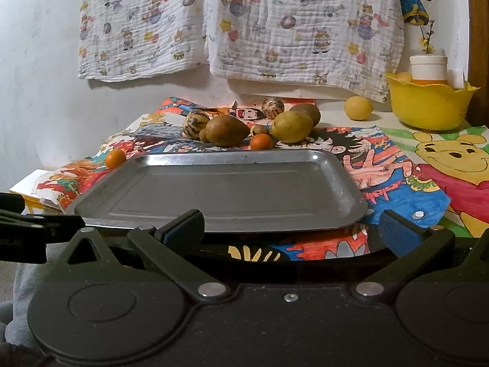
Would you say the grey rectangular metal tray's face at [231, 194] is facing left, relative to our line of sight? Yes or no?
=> Yes.
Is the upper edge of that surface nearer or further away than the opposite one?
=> Further away.
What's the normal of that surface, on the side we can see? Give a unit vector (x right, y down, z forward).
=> [-0.09, -0.89, -0.44]
